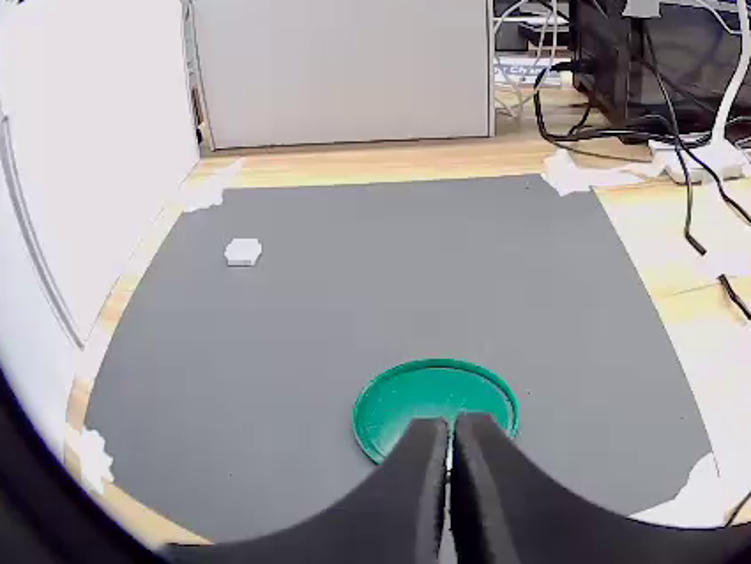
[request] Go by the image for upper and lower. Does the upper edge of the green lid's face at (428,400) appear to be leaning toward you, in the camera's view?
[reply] No.
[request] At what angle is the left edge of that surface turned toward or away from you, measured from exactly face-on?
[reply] 6 degrees away.
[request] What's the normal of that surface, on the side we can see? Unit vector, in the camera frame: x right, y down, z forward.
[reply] x=-0.14, y=-0.75, z=-0.65
